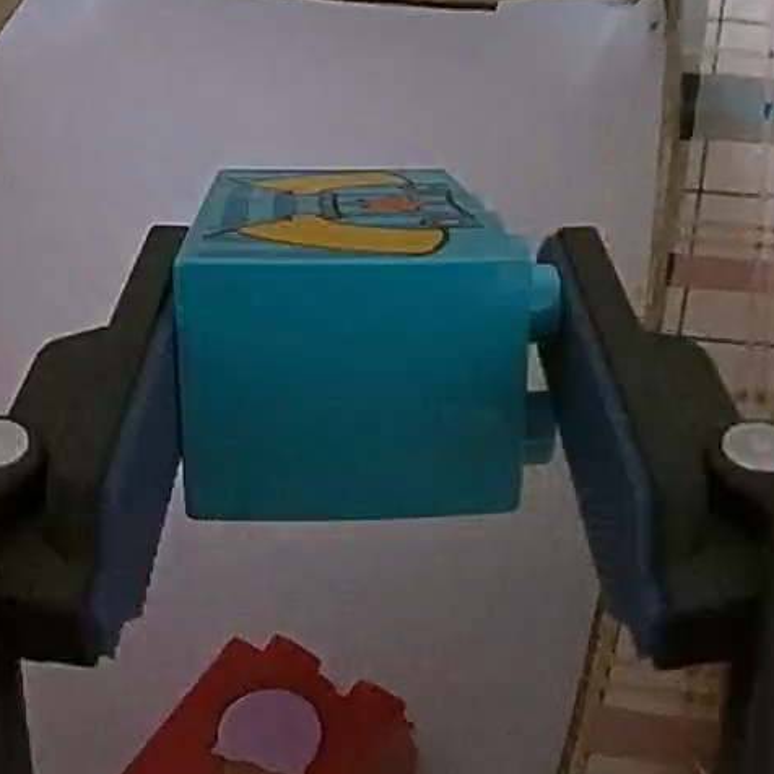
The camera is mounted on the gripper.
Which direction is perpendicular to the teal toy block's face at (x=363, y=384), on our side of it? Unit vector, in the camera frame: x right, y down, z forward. [0.04, 0.36, -0.93]
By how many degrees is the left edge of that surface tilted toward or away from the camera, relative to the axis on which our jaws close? 1° toward
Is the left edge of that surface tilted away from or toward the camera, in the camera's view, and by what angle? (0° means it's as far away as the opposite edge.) 1° toward
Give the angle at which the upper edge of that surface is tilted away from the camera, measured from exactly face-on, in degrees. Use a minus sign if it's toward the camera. -21
